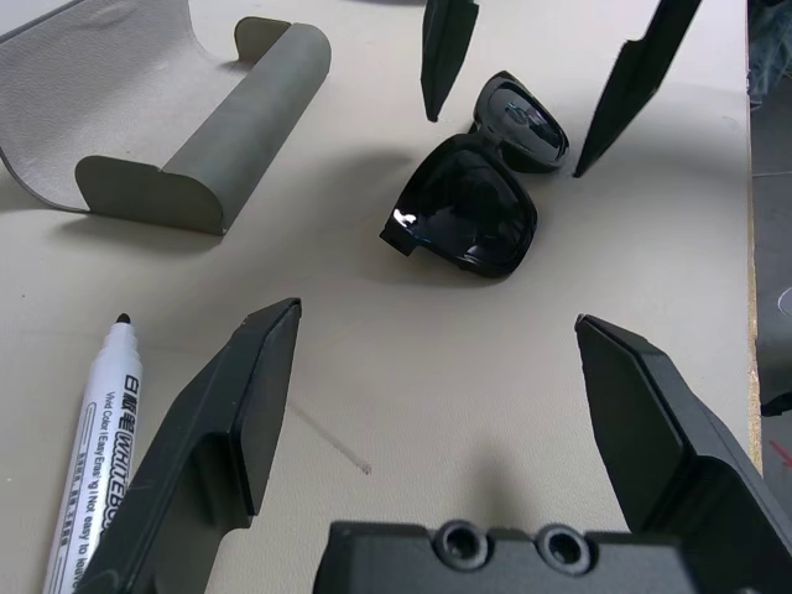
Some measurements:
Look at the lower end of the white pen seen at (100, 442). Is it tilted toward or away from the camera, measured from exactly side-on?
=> toward
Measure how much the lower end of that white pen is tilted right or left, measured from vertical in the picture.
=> left by 12°
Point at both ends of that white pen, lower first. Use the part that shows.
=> (67, 593) and (127, 315)
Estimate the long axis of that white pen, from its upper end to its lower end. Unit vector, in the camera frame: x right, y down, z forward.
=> x=0.20, y=0.72, z=-0.67
